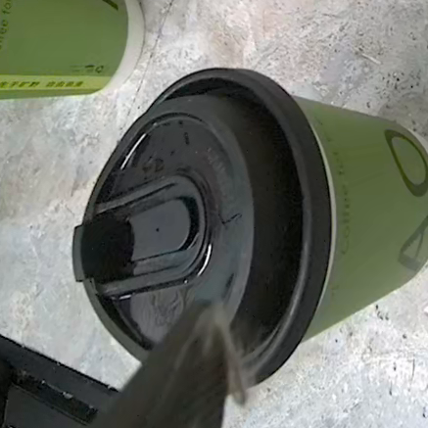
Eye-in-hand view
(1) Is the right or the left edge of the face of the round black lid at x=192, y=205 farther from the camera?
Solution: left
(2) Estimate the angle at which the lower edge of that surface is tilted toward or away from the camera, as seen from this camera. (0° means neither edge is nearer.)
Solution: toward by 1°
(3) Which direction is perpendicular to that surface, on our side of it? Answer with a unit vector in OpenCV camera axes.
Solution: (-0.71, 0.00, -0.70)
